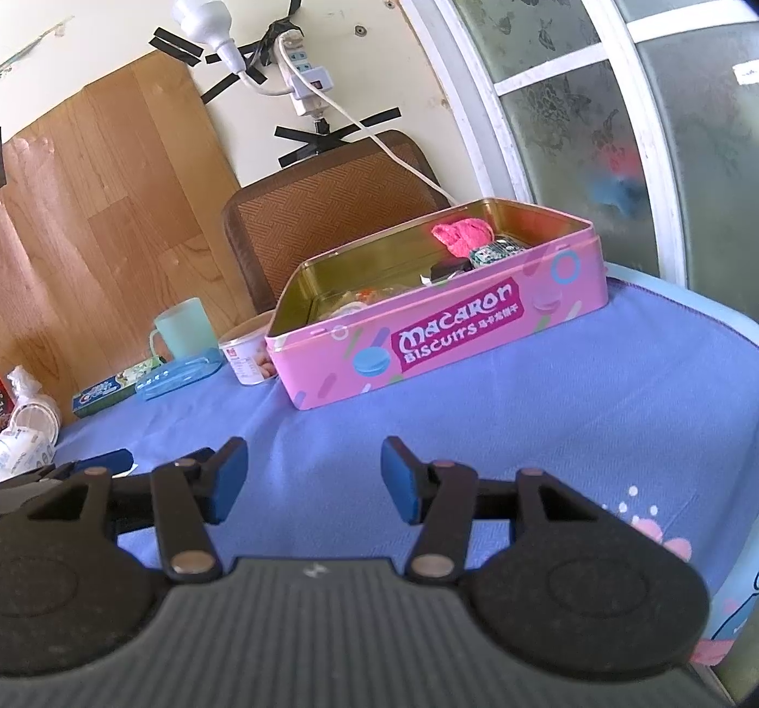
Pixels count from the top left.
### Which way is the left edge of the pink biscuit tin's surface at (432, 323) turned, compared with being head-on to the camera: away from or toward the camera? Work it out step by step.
Normal (right, down, forward): (0.07, 0.44, -0.89)
Result: toward

